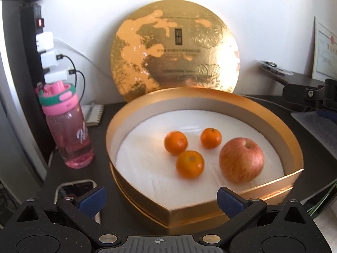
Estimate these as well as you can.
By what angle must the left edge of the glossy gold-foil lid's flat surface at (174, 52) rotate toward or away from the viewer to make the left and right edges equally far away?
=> Turn it 10° away from the viewer.
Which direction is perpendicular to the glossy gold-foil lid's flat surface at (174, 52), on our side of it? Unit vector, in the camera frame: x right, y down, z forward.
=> x=0.14, y=0.31, z=-0.94
